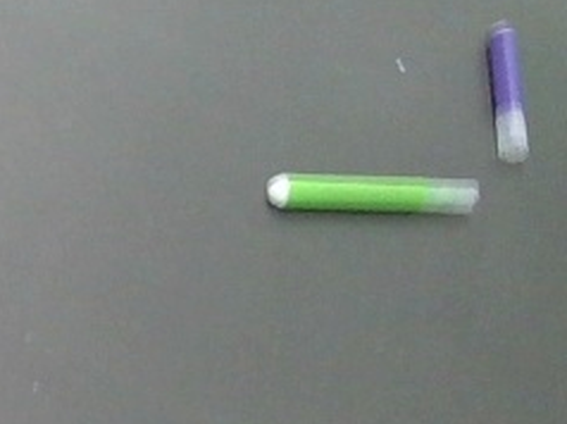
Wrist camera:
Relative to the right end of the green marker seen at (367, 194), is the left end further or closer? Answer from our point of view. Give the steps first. Ends: left (267, 192); right (477, 196)
Axis, right to left (right, down, forward): x=-0.80, y=-0.04, z=-0.60
Result: Closer
